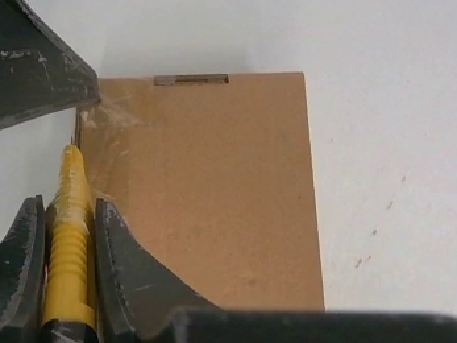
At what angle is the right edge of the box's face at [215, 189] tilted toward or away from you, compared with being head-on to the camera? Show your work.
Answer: Normal (right, down, forward): (0.13, -0.19, -0.97)
Result: away by 6 degrees
